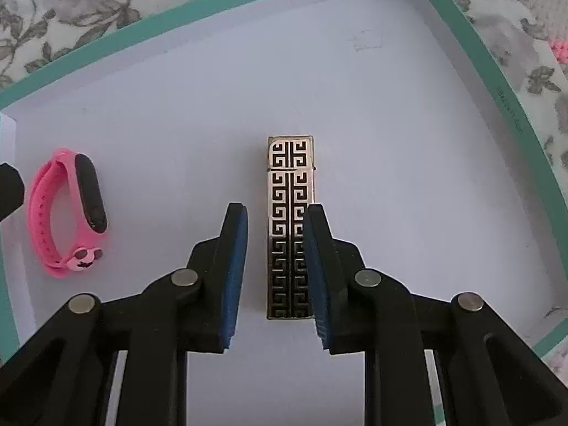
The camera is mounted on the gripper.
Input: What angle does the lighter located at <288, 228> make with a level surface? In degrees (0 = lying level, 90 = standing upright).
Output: 1°
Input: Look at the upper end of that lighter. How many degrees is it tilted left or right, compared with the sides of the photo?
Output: right by 2°
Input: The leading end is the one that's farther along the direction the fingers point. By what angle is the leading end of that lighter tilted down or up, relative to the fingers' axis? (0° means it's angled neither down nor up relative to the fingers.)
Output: up by 54°
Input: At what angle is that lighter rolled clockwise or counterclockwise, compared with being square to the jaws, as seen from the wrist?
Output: clockwise by 3°
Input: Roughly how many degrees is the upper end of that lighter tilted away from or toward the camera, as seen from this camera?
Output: away by 5°
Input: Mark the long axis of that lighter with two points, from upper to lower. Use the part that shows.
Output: <290, 136> and <284, 320>
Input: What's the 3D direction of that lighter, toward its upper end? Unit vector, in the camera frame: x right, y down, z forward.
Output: (0.03, -0.99, 0.12)
